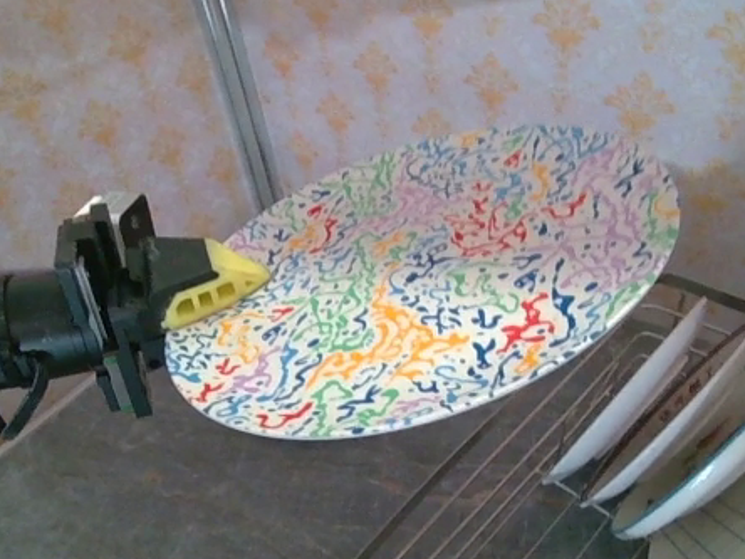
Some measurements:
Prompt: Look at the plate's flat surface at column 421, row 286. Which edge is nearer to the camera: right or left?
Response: The right edge.

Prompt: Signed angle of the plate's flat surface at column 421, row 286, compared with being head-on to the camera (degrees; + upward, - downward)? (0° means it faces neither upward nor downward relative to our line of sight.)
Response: 57

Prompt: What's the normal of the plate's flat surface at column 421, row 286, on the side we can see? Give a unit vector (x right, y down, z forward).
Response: x=-0.32, y=-0.81, z=-0.50

